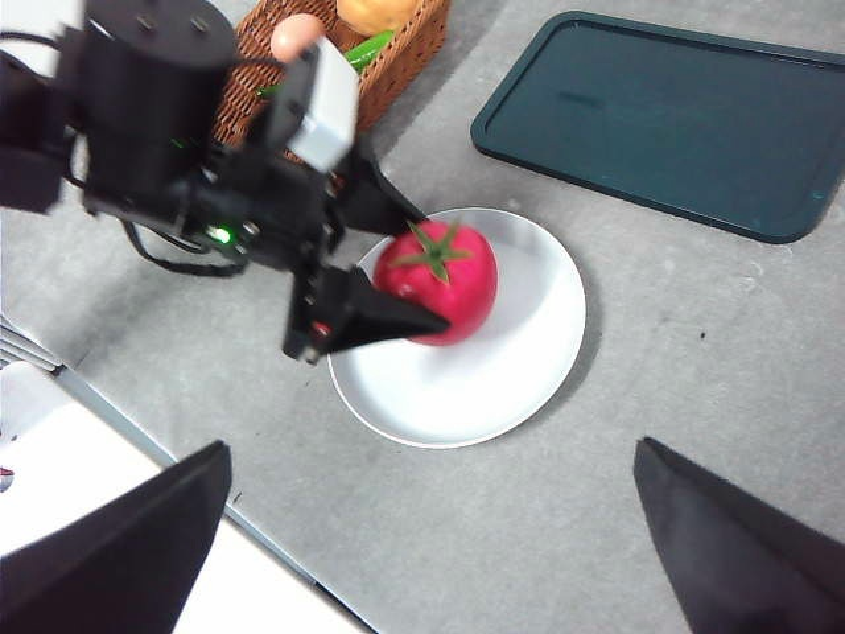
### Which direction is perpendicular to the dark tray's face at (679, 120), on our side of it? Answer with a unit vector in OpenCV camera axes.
x=-0.32, y=-0.45, z=-0.83

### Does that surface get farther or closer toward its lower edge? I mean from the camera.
Closer

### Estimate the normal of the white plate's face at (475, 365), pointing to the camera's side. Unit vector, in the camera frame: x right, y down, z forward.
x=-0.32, y=-0.45, z=-0.83

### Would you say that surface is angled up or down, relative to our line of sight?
Up

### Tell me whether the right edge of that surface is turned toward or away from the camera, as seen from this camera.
Toward

